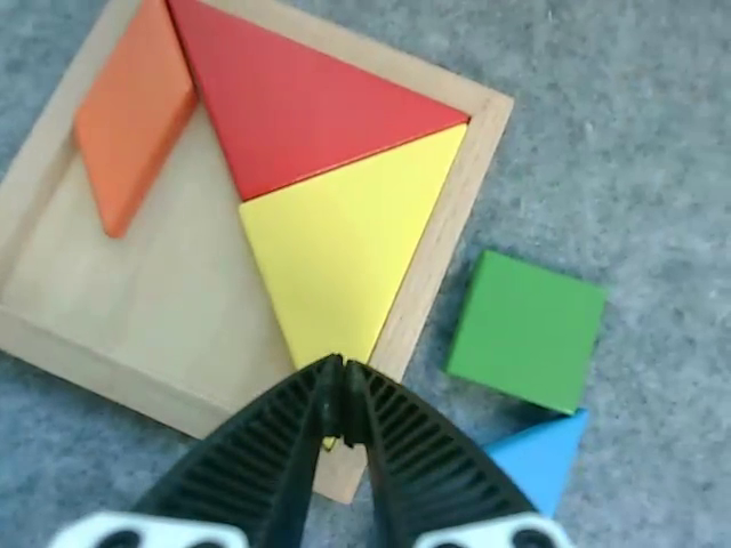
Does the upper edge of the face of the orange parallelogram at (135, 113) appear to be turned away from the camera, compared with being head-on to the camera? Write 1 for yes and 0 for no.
1

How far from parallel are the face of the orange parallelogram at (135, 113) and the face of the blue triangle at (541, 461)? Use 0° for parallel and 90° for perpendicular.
2°

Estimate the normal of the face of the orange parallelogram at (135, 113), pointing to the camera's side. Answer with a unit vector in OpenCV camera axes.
[0.00, -0.16, -0.99]

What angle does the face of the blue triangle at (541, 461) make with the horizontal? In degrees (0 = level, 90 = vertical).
1°

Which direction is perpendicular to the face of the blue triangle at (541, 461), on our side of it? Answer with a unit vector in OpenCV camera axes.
[0.03, -0.15, -0.99]

